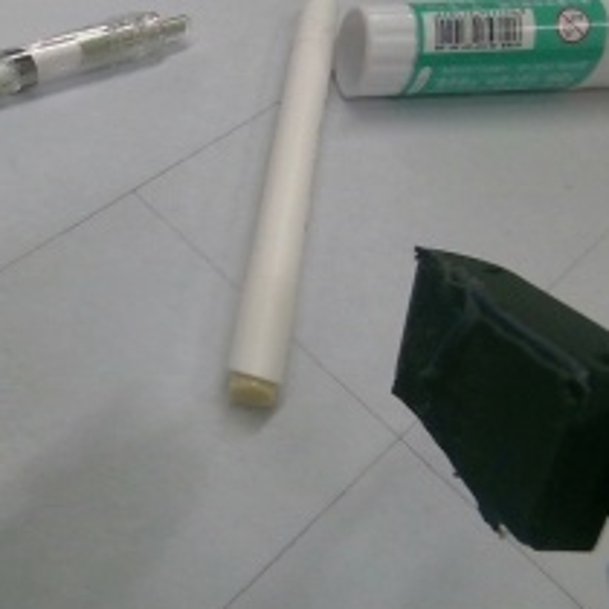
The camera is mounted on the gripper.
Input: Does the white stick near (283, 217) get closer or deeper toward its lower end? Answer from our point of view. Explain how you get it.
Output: Ends: lower (249, 406); upper (321, 0)
Axis, upper to lower (right, down, forward): (-0.11, 0.81, -0.58)
Result: Closer.
